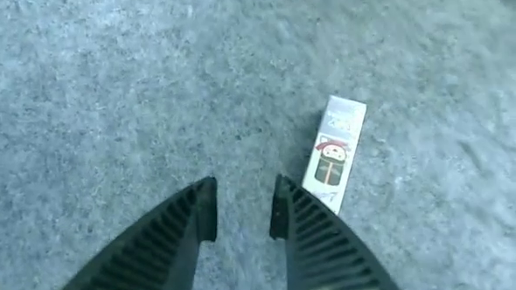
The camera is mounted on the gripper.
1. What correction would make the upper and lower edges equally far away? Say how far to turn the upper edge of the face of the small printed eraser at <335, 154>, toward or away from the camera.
turn it toward the camera by 15 degrees
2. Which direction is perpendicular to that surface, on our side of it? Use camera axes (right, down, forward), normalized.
(-0.01, -0.28, -0.96)
